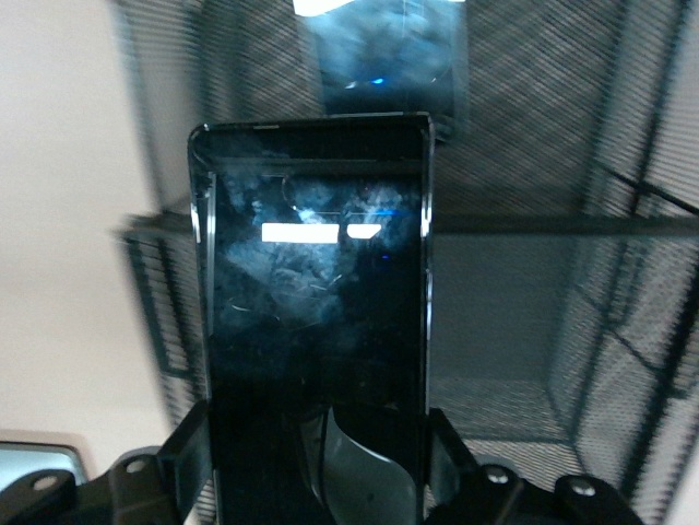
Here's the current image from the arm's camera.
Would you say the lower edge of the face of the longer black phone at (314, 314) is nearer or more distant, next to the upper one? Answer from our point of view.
More distant.
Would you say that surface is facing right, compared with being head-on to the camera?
No.
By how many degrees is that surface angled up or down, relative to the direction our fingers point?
Down by 2°.
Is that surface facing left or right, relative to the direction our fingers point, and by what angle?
Left by 7°.
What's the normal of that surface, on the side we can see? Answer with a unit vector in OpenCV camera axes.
(-0.12, 0.15, -0.98)
